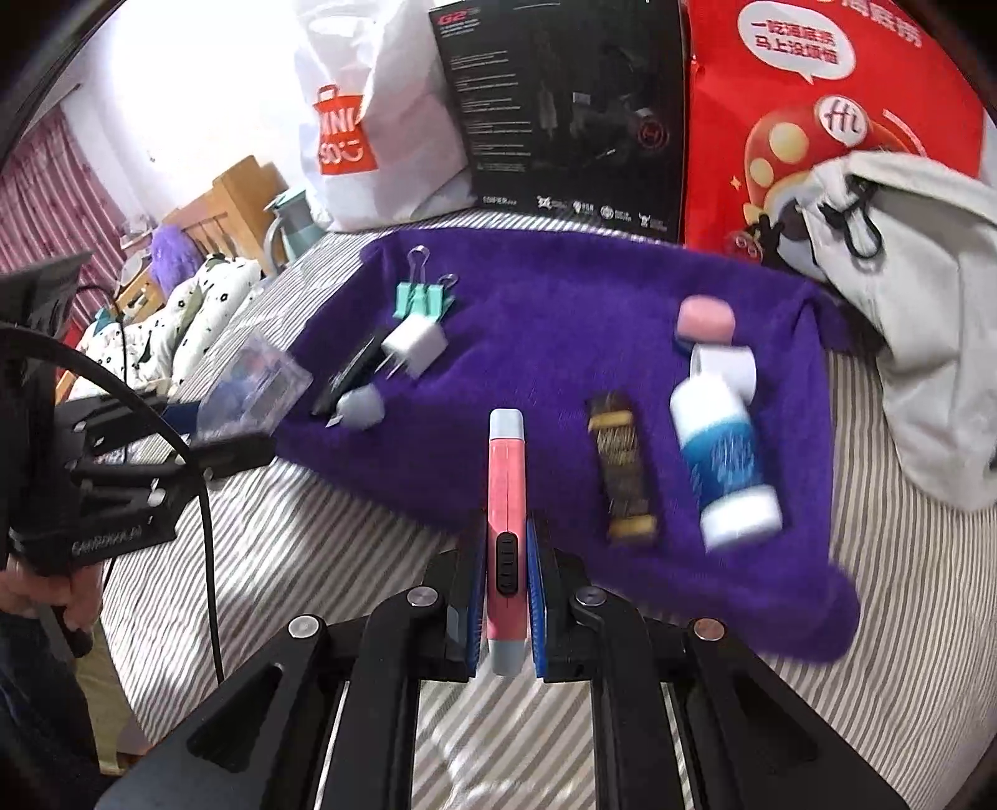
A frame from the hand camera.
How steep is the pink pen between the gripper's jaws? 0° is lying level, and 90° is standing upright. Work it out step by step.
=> Ends: upper column 508, row 409; lower column 506, row 675
Axis, lower to upper (right, down, forward): x=0.02, y=-0.86, z=0.51
Up: x=-0.21, y=-0.56, z=-0.80
Result: 4 deg.
